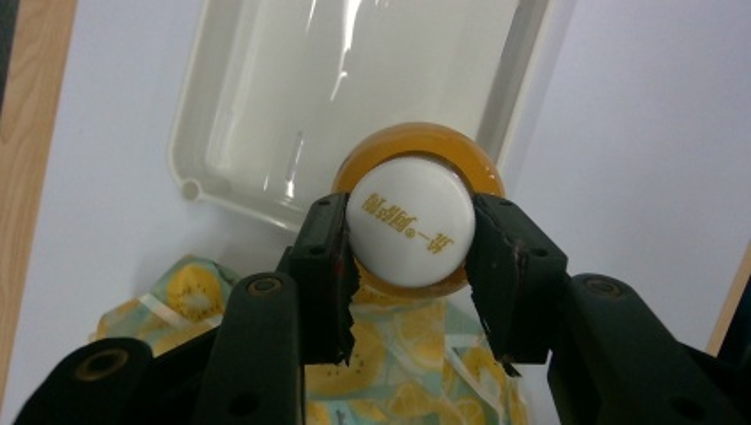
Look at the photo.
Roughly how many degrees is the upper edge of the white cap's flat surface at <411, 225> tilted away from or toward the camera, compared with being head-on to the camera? Toward the camera by 4°.
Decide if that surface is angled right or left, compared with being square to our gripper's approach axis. Left.
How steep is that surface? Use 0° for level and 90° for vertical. 3°.
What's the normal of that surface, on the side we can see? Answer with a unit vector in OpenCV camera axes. [-0.14, 0.04, -0.99]
